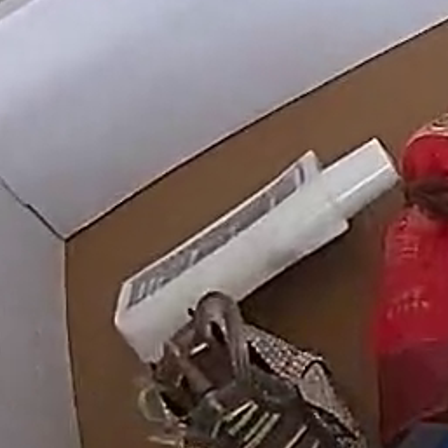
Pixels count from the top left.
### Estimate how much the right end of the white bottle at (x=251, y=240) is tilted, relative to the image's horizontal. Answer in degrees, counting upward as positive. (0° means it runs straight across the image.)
32

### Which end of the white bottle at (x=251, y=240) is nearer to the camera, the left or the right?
right

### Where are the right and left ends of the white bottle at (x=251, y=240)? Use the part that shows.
(x=390, y=158) and (x=116, y=326)

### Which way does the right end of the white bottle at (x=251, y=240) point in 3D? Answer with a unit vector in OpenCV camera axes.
x=0.85, y=-0.49, z=-0.20

